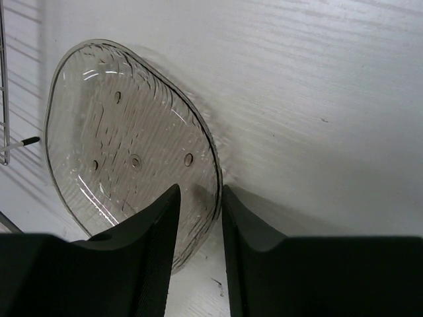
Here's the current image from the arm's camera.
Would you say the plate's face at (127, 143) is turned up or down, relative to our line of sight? down
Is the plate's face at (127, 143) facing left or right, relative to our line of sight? left
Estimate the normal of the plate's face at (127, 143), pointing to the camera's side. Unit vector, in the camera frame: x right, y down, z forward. x=-0.47, y=0.25, z=-0.85
